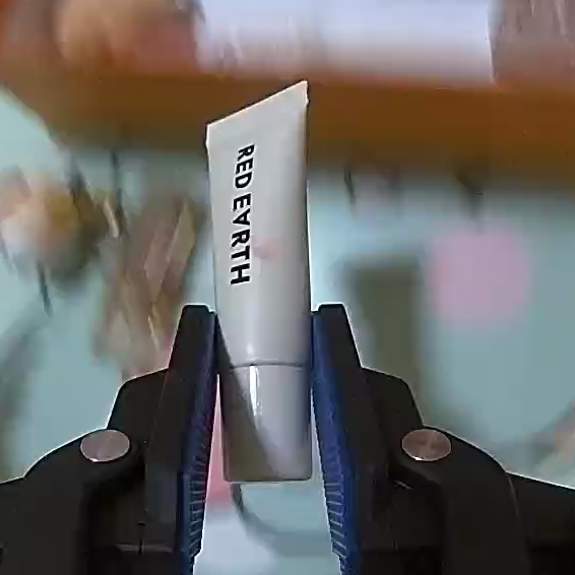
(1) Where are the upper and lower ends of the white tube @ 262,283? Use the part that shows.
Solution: 258,83 and 266,482
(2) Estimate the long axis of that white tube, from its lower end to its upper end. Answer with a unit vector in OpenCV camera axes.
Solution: x=-0.04, y=-0.95, z=0.32
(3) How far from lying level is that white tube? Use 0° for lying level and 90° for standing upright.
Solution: 6 degrees
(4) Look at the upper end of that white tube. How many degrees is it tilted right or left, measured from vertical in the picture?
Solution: Left by 1 degree
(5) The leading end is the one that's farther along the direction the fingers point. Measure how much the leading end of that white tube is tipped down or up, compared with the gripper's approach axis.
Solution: Up by 45 degrees
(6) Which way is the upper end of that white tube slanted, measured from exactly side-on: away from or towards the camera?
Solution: Away
